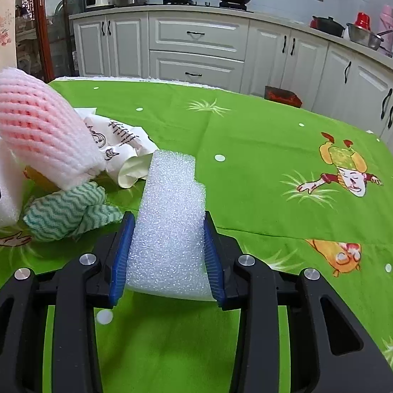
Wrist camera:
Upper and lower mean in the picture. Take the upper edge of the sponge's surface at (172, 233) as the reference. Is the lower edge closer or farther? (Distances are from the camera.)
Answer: closer
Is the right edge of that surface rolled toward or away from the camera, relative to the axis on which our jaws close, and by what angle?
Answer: away by 5 deg
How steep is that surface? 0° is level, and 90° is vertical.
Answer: 14 deg
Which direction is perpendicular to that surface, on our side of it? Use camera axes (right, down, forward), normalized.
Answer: [0.20, -0.47, -0.86]
